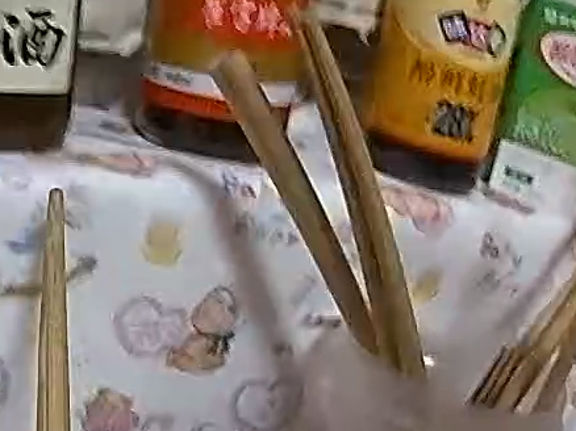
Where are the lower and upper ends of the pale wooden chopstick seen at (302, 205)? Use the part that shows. (375, 359) and (220, 55)
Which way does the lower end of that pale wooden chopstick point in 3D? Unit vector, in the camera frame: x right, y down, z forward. (0.41, 0.81, 0.42)
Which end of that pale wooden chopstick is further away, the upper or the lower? Lower
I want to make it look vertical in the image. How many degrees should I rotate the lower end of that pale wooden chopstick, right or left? Turn it left by 27 degrees
